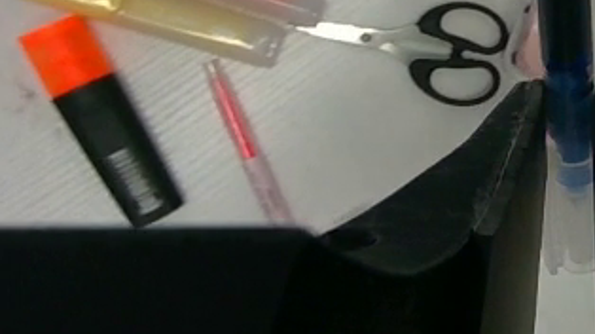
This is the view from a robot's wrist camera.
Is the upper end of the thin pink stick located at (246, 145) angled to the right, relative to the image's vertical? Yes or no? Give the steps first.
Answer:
Ends: upper (209, 62); lower (283, 228)
Result: No
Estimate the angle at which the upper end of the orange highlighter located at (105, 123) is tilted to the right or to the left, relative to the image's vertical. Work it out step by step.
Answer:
Ends: upper (48, 23); lower (161, 218)
Result: To the left by 30°
